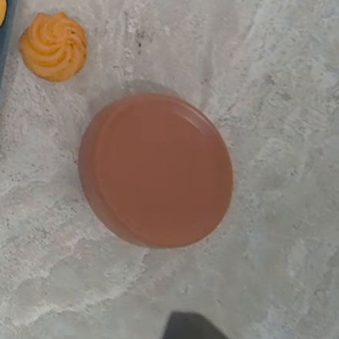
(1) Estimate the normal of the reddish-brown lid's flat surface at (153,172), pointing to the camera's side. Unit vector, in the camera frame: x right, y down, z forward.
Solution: (0.46, -0.03, -0.89)
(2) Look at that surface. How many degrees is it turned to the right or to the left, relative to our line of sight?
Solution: 26° right
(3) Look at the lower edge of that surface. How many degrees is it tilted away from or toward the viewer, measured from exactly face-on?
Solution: 1° toward
